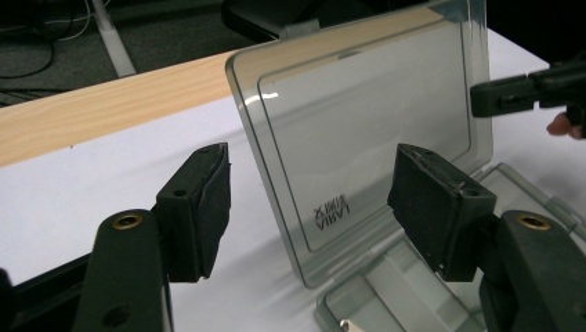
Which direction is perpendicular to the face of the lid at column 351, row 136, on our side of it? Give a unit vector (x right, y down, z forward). (0.54, 0.18, -0.82)
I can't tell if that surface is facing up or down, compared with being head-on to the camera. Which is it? Down
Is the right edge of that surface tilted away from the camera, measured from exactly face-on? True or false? True
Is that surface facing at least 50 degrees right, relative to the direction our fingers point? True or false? False
